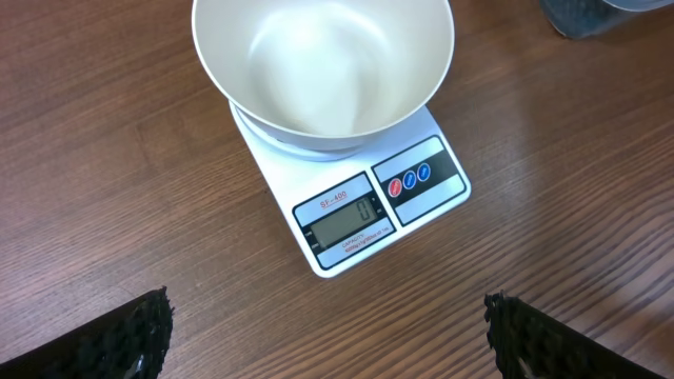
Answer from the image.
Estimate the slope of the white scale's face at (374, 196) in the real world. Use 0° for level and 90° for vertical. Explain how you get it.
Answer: Normal (right, down, forward): (0.14, -0.15, -0.98)
Up: (0.09, -0.24, -0.97)
Result: 6 deg
